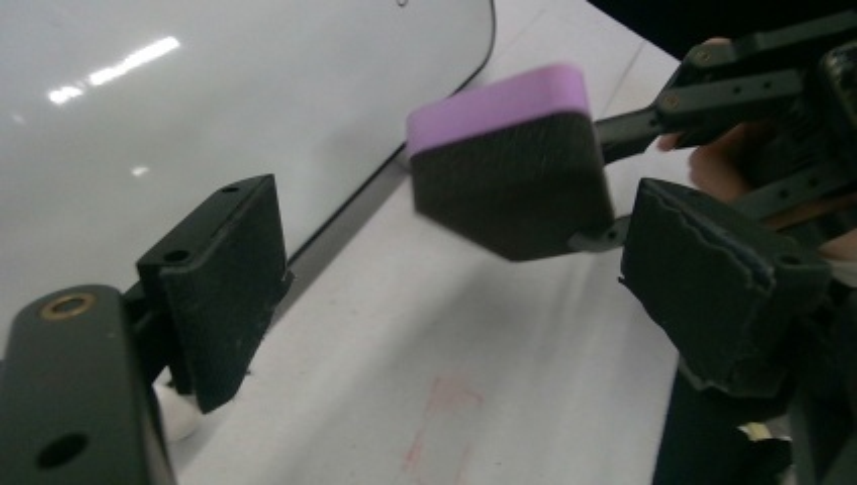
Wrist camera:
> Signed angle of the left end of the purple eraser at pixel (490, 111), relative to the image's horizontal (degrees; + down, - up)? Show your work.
Ends: left (404, 138); right (584, 83)
Result: 17
